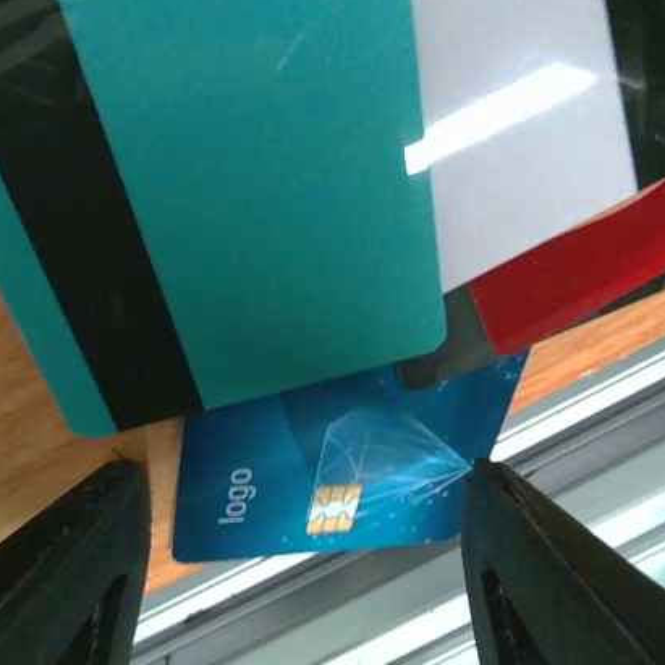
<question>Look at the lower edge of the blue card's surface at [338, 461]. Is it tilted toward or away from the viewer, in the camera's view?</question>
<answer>Away</answer>
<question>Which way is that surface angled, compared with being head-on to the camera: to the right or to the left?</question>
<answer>Right</answer>
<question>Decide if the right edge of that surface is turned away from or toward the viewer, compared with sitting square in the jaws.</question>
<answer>Away</answer>
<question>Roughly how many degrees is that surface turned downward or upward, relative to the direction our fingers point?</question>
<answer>2 deg down</answer>
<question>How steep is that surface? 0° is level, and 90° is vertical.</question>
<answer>2 deg</answer>
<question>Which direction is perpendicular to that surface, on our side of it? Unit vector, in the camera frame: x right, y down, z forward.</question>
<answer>[0.28, 0.53, -0.80]</answer>
